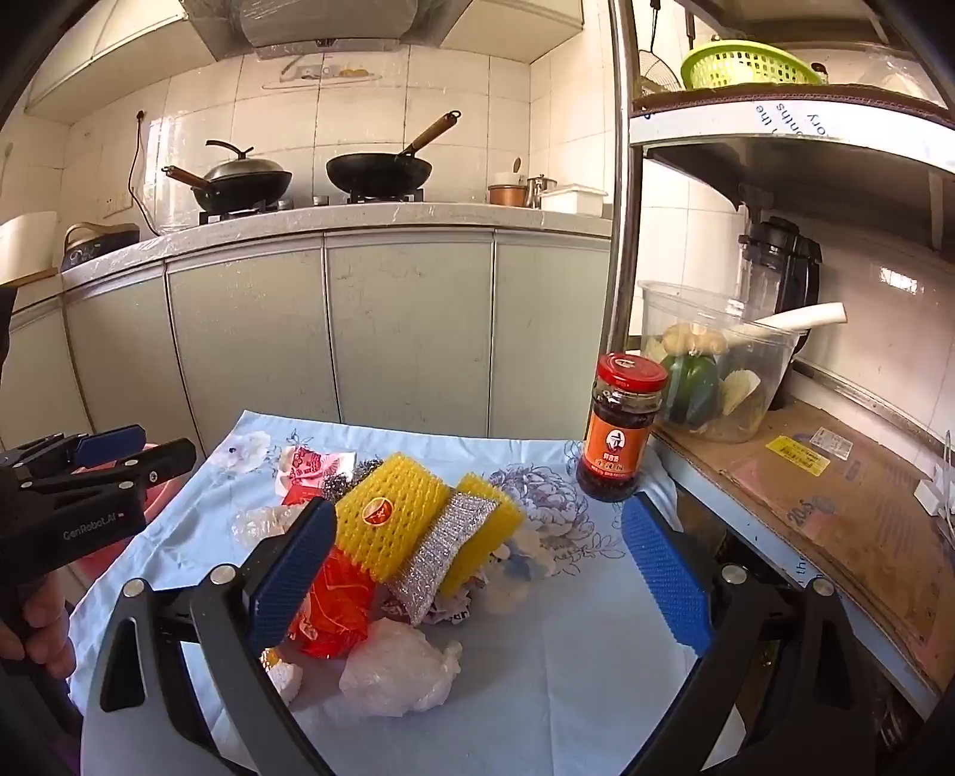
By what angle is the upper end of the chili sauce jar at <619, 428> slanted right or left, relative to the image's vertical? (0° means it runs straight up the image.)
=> 12 degrees right
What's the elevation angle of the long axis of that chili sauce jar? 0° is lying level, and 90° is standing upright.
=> 88 degrees
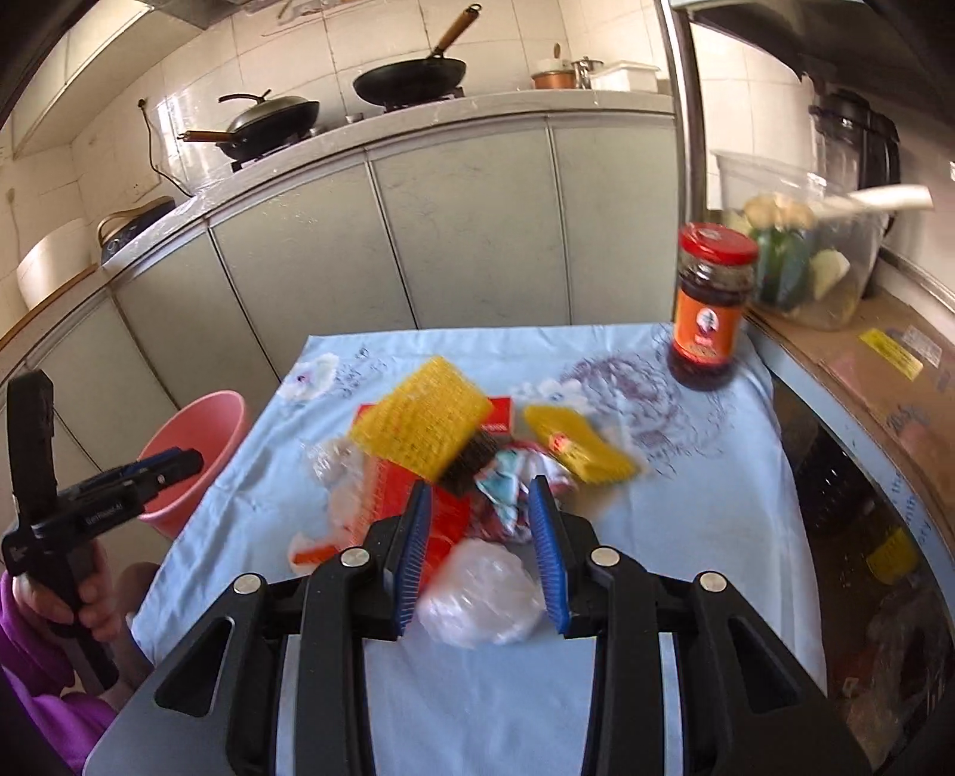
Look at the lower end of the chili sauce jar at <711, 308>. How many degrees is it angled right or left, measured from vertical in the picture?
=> 7 degrees left
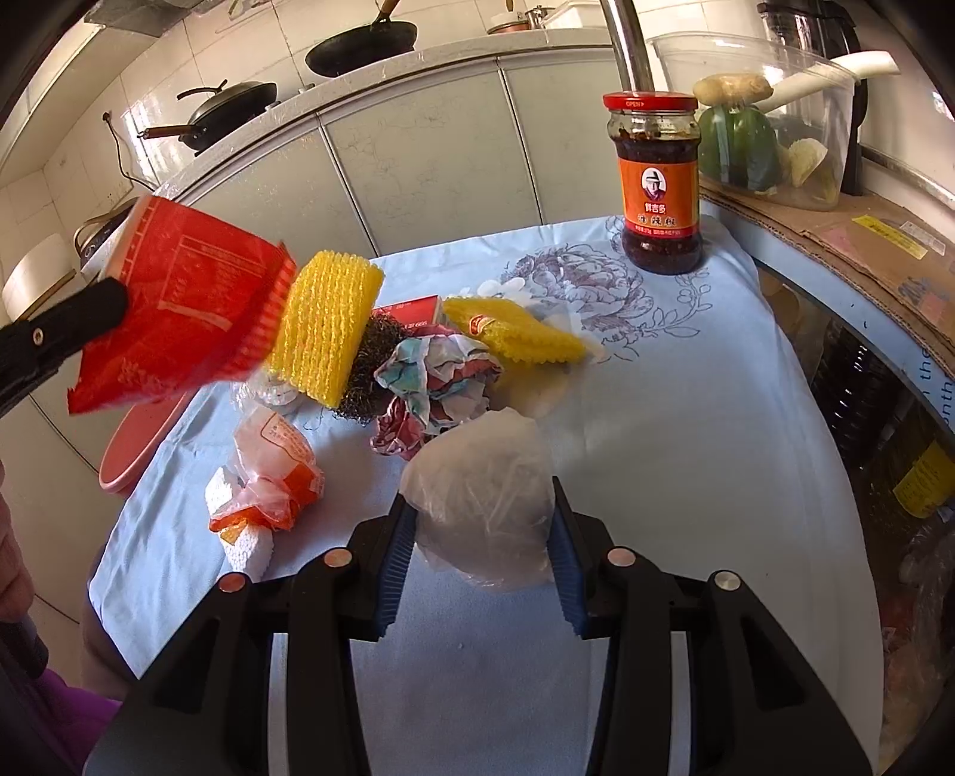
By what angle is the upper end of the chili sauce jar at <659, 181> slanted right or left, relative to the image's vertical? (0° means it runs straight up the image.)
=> 5 degrees left
